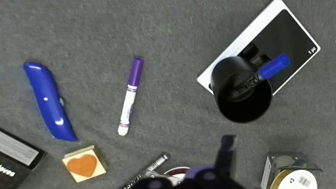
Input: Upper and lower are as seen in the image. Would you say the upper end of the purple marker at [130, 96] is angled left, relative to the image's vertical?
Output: nope
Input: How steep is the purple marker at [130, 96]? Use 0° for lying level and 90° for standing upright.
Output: 1°
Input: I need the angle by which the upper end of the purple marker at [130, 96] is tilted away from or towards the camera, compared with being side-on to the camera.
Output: towards by 23°
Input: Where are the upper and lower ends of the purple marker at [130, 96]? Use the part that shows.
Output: [138, 57] and [121, 135]
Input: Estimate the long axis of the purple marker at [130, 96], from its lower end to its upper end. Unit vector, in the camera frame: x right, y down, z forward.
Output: x=0.24, y=-0.90, z=-0.36
